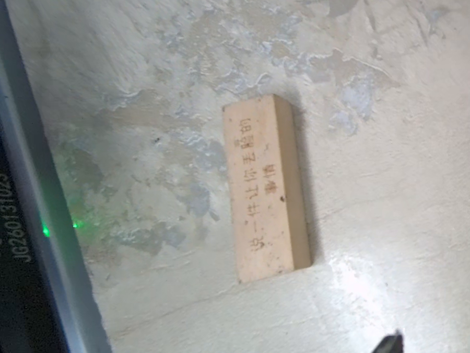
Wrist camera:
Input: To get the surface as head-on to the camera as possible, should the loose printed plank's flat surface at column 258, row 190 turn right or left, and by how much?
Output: Turn it 35° right.
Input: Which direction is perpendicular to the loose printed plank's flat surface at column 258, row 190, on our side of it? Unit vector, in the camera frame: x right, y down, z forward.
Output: (-0.61, -0.14, -0.78)
